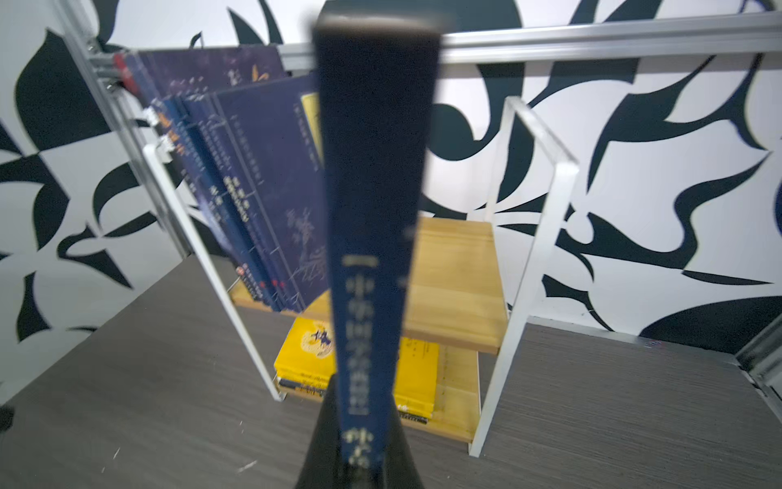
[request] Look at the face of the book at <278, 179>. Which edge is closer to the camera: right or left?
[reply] The left edge
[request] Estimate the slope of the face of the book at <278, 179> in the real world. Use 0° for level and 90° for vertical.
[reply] 78 degrees
